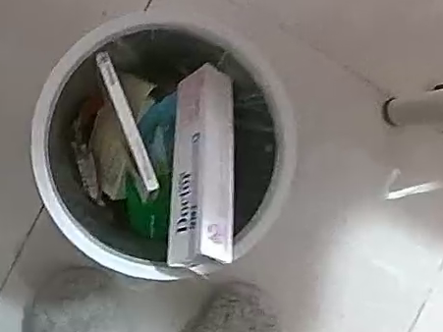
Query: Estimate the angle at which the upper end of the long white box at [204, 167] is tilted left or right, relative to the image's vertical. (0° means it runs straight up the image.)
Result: 3 degrees right
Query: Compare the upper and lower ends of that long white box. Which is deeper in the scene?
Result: upper
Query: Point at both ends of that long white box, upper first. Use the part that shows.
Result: [208, 64] and [198, 269]
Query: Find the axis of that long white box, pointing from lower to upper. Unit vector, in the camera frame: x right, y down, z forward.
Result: (0.03, -0.89, 0.46)
